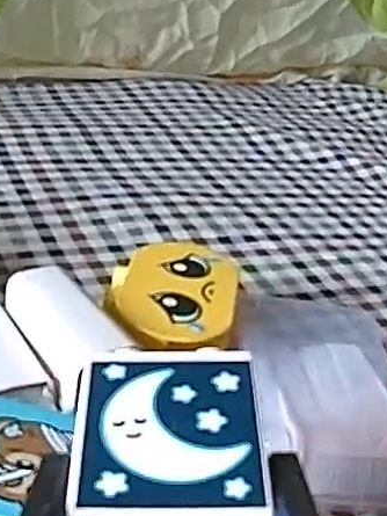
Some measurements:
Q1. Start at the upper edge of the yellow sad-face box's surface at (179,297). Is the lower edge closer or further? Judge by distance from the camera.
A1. closer

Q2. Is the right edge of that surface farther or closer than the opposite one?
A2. farther

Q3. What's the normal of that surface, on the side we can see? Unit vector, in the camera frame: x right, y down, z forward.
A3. x=0.17, y=-0.86, z=-0.48

